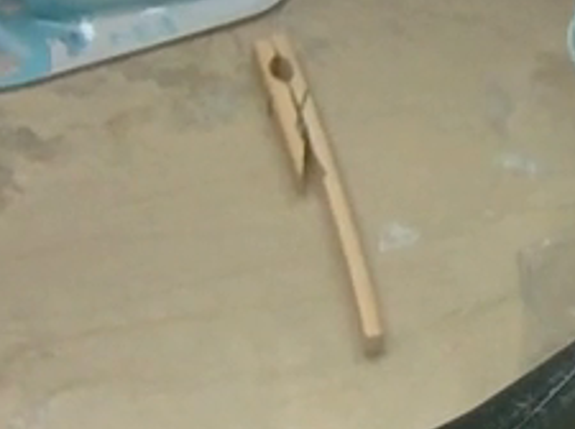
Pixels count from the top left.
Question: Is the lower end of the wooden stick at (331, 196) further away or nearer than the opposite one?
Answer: Nearer

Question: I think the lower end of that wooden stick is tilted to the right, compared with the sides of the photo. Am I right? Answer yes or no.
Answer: Yes

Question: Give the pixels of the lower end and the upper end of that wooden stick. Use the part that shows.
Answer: (390, 349) and (269, 36)

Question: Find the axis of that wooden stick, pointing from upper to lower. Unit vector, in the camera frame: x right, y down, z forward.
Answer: x=0.24, y=0.76, z=-0.61

